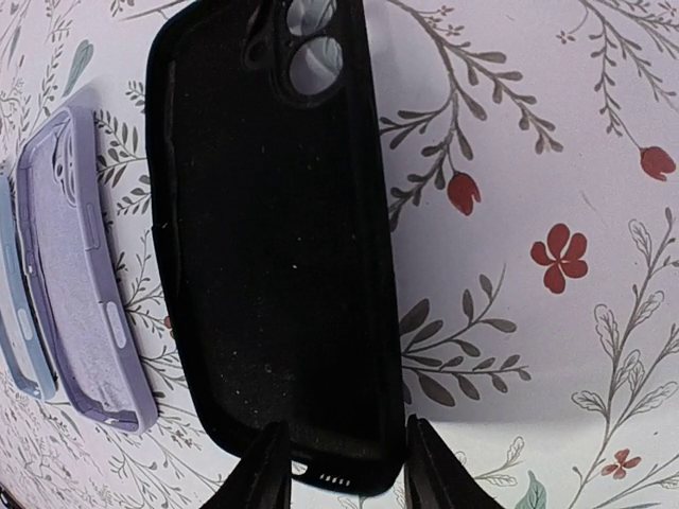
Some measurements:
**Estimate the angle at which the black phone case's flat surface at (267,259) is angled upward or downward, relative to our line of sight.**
Down by 12°

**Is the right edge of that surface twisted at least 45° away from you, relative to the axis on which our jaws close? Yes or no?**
No

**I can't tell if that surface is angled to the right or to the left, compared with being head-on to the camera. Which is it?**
Left

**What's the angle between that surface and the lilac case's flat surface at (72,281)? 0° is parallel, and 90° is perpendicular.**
3°

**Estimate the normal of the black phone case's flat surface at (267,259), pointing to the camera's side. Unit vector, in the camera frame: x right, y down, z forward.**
[-0.35, 0.16, -0.92]

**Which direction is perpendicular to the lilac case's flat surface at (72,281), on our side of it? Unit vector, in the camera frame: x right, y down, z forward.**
[-0.31, 0.16, -0.94]

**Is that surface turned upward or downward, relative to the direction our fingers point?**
Up

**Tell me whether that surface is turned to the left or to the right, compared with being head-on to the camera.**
Left

